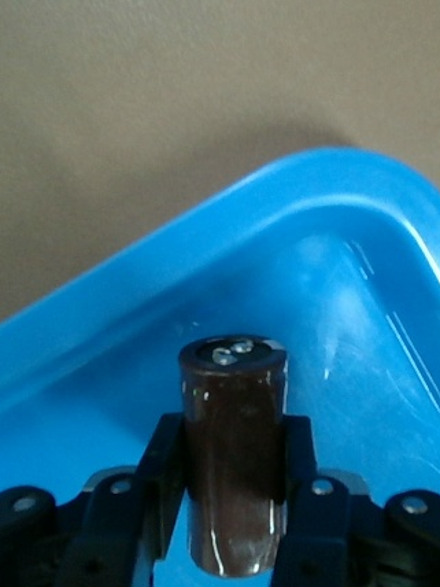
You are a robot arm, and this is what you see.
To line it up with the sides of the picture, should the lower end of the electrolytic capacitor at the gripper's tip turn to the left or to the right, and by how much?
0°
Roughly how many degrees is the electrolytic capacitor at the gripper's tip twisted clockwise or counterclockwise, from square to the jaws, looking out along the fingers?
1° clockwise
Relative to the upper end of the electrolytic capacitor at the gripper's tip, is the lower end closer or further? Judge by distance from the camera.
Further
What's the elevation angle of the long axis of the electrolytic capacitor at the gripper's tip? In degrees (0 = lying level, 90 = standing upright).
1°
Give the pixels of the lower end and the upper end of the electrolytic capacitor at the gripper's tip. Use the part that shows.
(x=238, y=577) and (x=236, y=335)
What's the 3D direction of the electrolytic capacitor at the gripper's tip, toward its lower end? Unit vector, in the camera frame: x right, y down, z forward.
[0.01, 0.98, 0.22]
